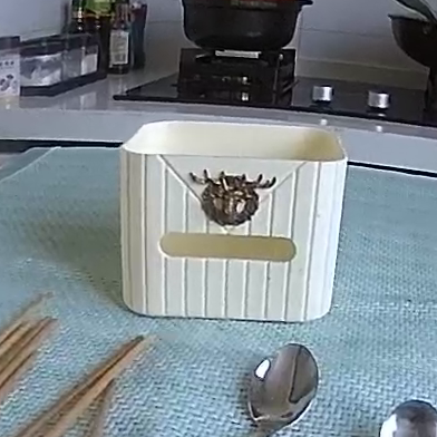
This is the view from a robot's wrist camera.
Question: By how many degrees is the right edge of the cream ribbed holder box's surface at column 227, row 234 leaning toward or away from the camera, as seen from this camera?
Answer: 4 deg toward the camera.

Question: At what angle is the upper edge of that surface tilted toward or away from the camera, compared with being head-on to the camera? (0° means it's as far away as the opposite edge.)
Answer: 20 deg toward the camera.

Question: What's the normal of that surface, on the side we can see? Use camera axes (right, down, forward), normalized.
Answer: x=-0.07, y=0.32, z=-0.94

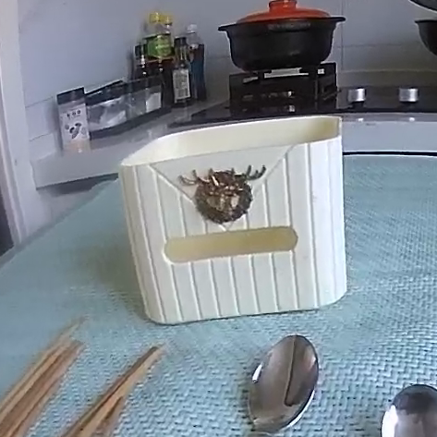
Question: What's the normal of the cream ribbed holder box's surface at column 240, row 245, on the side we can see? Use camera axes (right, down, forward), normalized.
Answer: x=-0.18, y=0.32, z=-0.93

